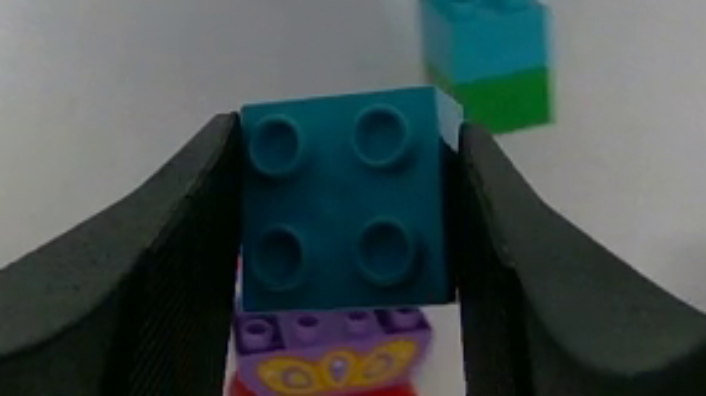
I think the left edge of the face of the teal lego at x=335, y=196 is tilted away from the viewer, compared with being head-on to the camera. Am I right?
yes
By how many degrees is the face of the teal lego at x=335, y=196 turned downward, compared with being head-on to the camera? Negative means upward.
-4
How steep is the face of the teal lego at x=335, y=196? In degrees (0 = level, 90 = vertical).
37 degrees
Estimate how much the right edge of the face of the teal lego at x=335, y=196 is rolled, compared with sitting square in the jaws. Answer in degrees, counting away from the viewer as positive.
-5
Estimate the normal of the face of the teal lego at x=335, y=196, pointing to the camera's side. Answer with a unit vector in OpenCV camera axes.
x=-0.13, y=-0.07, z=-0.99
